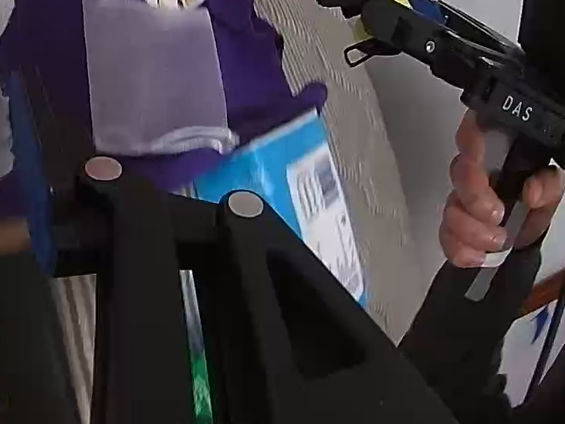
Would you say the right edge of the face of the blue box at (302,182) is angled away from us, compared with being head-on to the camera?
Yes
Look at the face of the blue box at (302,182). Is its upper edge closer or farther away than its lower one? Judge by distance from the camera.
Farther away
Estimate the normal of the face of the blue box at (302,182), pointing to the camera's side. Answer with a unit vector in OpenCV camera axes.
(0.80, -0.19, -0.57)
